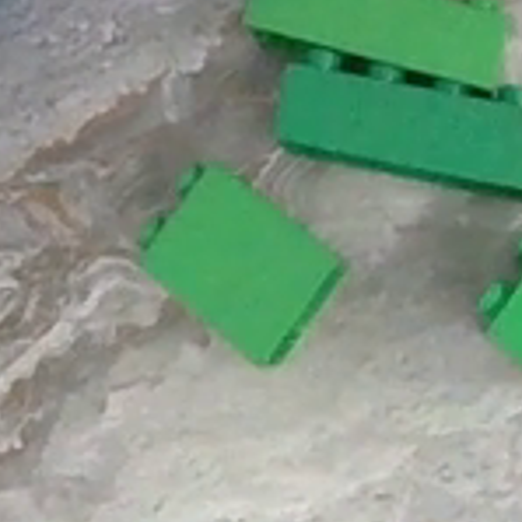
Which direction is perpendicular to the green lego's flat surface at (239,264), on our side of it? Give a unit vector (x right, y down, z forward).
(-0.15, -0.02, -0.99)
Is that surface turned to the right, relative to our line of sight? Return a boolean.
false
